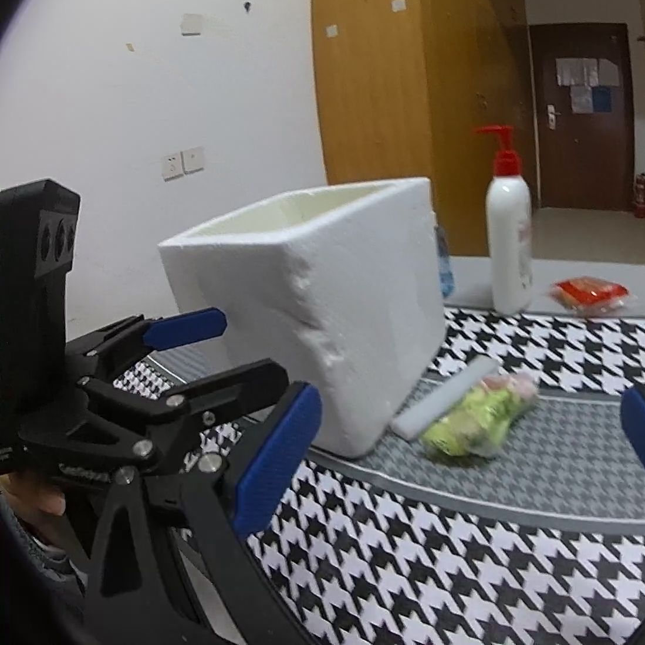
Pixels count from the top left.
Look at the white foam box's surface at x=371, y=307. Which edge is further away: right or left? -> Right
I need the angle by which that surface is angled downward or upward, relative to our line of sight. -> 9 degrees down
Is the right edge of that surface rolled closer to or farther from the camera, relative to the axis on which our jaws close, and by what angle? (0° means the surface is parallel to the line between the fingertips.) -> 71 degrees farther
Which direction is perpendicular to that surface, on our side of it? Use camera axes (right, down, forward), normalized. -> x=0.74, y=0.11, z=-0.66
